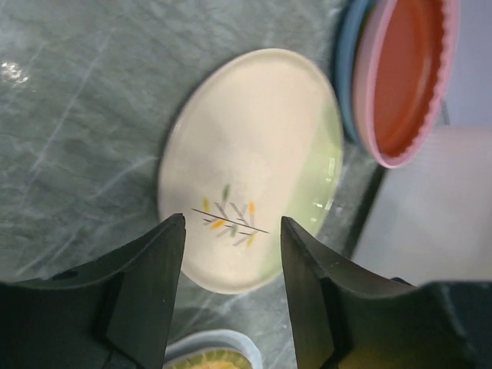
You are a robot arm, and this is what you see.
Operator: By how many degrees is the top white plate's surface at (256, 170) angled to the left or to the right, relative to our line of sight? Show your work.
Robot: Normal (right, down, forward): [0.66, 0.27, -0.70]
Result: right by 45 deg
